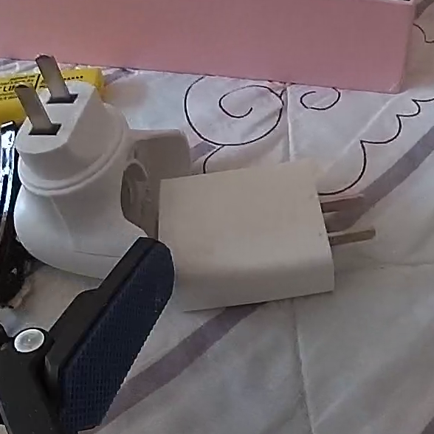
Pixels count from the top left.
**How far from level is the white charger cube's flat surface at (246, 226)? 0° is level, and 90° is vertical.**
1 degree

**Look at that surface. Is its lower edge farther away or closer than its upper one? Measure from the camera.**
closer

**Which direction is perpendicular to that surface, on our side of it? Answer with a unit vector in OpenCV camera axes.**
(-0.15, -0.54, -0.83)

